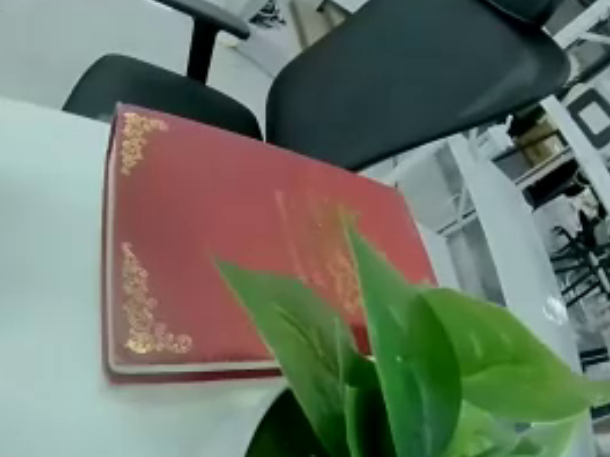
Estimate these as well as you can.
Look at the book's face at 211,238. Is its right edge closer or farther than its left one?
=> farther
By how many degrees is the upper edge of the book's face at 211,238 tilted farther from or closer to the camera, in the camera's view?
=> farther from the camera by 36°
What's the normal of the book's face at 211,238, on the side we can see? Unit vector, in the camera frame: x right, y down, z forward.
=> x=0.59, y=-0.55, z=-0.60
